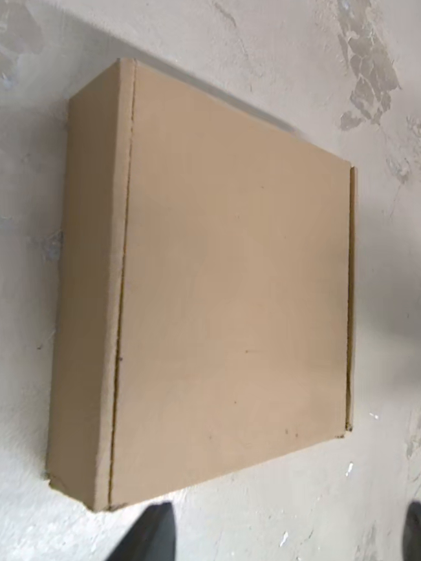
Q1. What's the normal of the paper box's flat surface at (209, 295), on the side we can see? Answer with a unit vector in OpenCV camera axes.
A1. (0.60, -0.02, -0.80)

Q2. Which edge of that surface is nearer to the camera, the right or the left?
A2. Left.

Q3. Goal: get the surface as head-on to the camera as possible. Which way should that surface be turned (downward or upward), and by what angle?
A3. 0 degrees.

